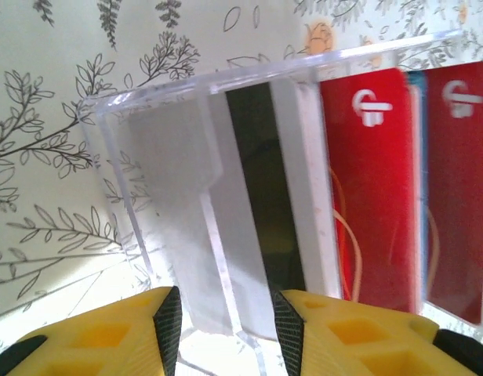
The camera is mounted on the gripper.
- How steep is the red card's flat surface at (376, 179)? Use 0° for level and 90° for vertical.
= 65 deg.
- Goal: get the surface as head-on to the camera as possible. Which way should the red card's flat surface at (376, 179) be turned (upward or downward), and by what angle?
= Turn it upward by 20 deg.
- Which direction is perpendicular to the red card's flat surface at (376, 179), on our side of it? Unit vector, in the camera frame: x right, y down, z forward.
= x=-0.44, y=0.36, z=-0.82
